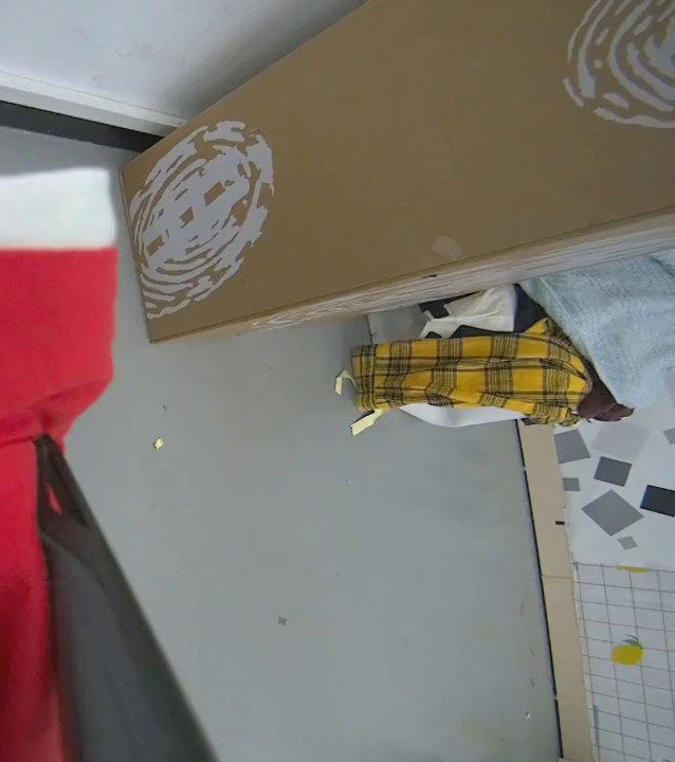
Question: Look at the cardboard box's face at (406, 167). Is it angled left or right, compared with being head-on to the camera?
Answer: Left

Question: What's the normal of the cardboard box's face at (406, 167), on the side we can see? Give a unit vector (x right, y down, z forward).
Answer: x=-0.51, y=0.15, z=-0.85

